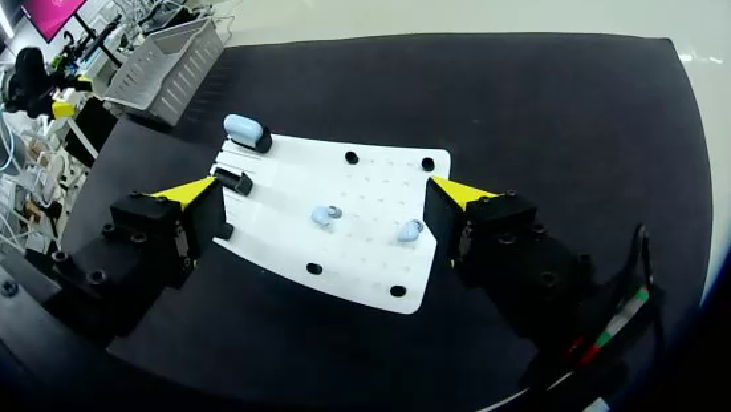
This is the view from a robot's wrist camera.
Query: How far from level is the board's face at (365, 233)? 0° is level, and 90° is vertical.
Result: 1 deg
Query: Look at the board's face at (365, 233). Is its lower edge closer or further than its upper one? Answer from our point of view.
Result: closer
